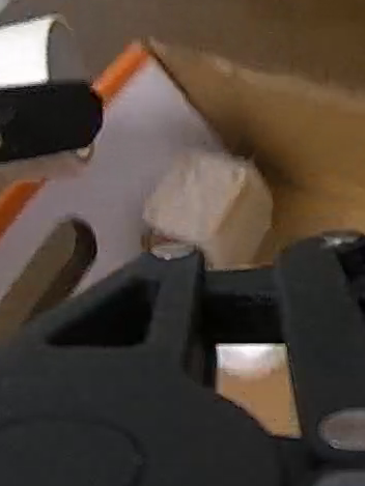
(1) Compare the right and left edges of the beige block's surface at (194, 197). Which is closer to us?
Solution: Right
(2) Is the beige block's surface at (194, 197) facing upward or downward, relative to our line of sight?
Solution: Up
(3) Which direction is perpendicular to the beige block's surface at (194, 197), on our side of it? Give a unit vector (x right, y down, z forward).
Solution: [-0.45, -0.53, -0.72]
